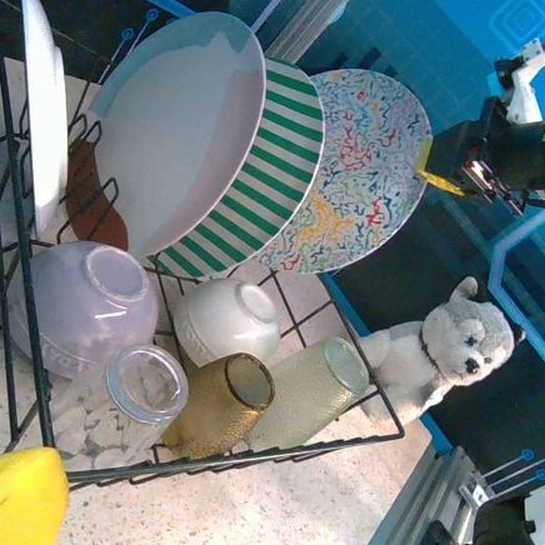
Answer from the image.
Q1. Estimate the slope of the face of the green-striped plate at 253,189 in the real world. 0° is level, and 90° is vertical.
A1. 79°.

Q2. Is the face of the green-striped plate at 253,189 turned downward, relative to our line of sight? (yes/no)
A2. No.

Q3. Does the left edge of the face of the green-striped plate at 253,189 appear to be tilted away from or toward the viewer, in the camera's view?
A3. Away.

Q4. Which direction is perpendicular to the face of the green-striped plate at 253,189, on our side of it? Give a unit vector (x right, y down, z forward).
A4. [-0.52, -0.25, -0.82]

